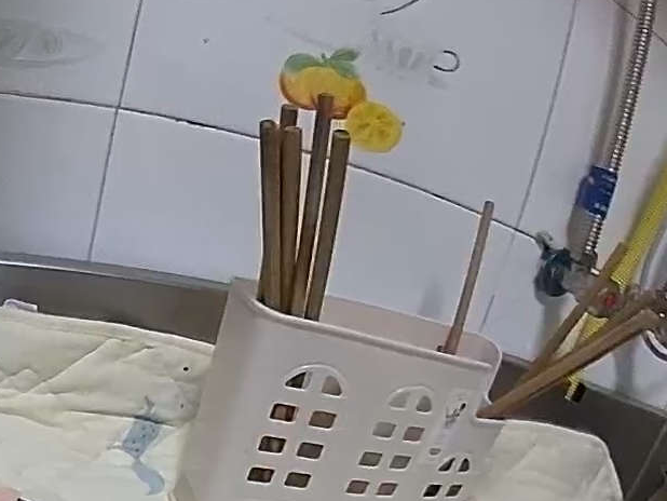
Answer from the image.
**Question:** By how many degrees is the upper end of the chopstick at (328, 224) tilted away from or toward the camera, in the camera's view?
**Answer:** 37 deg toward the camera

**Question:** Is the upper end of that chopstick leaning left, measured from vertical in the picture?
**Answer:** no

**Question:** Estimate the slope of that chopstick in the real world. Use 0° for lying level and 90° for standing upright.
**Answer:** 59 deg

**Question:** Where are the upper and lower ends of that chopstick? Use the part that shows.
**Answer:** (342, 130) and (311, 319)

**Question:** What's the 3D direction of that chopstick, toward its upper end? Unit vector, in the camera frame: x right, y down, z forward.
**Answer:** (0.16, -0.77, -0.62)

